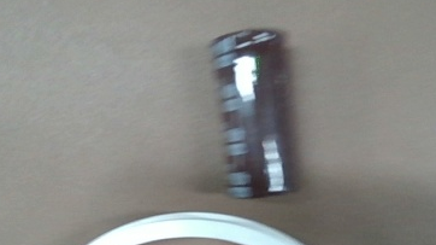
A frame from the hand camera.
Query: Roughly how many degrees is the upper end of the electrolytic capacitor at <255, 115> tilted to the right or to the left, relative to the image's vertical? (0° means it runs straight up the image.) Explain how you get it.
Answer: Ends: upper <248, 29>; lower <262, 196>
Result: 5 degrees left.
